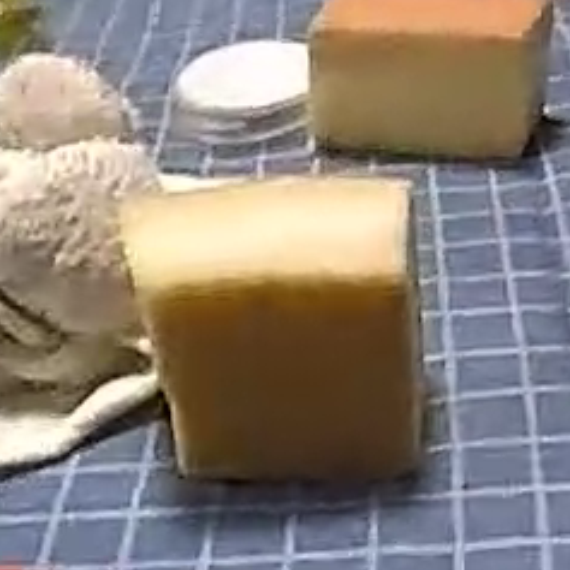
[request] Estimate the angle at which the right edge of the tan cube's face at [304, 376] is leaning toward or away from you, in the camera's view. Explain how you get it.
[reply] Normal (right, down, forward): [-0.05, 0.45, -0.89]
Result: 3° toward me
